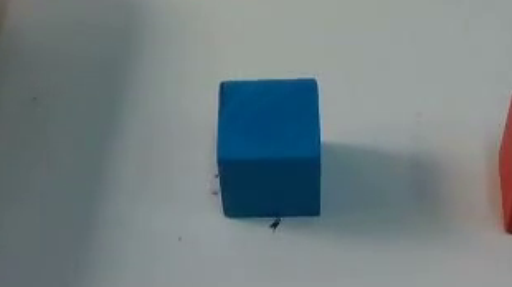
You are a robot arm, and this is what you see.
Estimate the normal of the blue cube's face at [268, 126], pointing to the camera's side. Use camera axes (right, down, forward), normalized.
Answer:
(-0.06, -0.63, -0.77)
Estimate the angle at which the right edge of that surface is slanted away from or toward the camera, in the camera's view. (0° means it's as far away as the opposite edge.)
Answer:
3° toward the camera
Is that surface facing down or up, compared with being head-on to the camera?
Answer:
up
